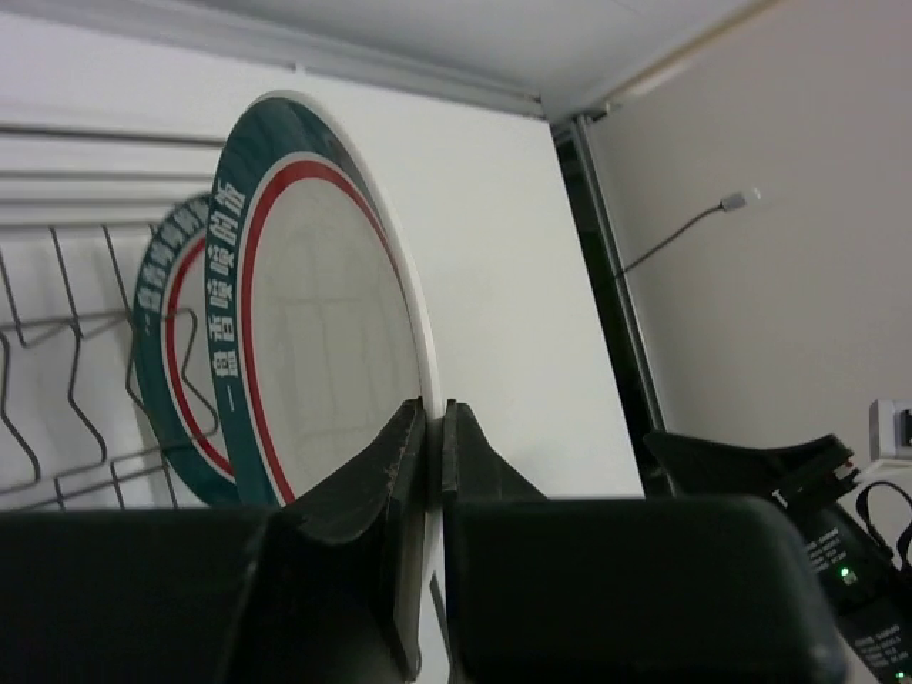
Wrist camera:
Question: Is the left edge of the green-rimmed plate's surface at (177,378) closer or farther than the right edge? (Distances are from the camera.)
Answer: farther

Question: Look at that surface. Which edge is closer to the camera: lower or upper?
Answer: the upper edge

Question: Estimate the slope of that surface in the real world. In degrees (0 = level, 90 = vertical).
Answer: 65°

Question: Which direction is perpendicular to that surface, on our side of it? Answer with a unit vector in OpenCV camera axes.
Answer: x=-0.35, y=0.12, z=-0.93

